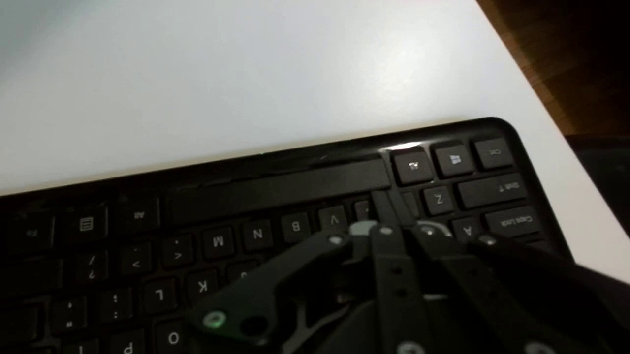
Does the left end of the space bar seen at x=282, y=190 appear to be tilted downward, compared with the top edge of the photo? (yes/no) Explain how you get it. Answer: Ends: left x=170, y=211; right x=387, y=170
Result: Yes.
